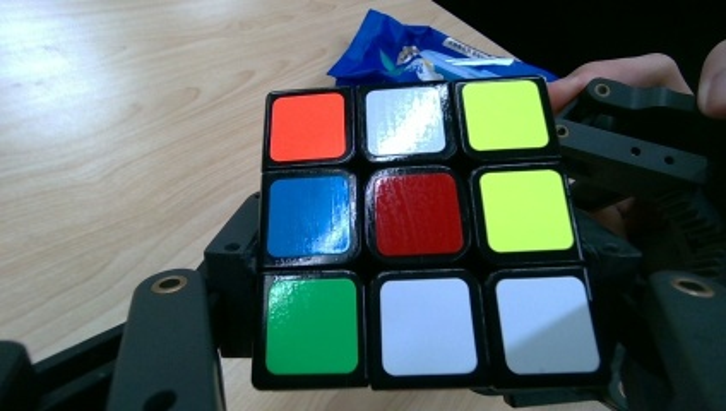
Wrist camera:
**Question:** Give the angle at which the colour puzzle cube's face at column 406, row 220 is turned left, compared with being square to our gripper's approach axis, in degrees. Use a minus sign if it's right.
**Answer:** 6

